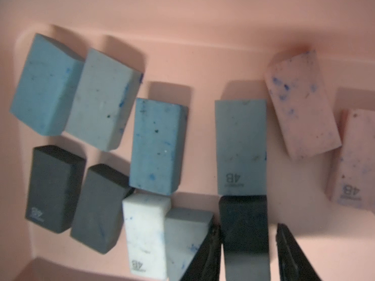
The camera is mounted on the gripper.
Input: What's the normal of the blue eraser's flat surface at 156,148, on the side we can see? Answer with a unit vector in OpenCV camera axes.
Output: x=-0.38, y=0.19, z=-0.90
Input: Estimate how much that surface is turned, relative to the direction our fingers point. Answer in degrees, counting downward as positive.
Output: -17
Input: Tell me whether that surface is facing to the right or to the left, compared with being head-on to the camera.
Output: To the left.
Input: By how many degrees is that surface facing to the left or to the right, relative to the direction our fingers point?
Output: 4° to the left.
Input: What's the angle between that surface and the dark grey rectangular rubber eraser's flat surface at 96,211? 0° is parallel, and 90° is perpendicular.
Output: 1°.
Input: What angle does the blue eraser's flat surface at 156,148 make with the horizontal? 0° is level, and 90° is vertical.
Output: 0°.
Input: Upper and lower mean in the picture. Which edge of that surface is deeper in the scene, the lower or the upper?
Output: The lower edge.
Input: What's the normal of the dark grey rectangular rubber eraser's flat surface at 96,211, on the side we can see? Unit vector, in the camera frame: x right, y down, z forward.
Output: x=-0.39, y=0.17, z=-0.91
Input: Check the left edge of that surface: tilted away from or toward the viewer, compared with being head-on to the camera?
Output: Away from the viewer.
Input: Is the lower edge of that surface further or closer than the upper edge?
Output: Further.
